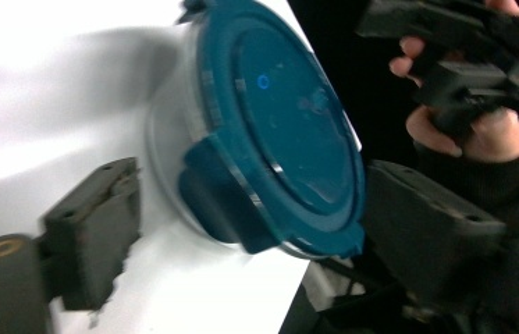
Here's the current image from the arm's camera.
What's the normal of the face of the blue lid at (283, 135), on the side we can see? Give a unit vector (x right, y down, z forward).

[0.73, -0.36, -0.58]

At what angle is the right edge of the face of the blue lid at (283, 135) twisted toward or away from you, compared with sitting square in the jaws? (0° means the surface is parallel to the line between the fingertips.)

41° away from me

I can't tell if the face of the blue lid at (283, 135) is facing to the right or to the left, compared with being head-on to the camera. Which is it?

to the right

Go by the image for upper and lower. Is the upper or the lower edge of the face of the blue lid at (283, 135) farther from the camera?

the upper edge

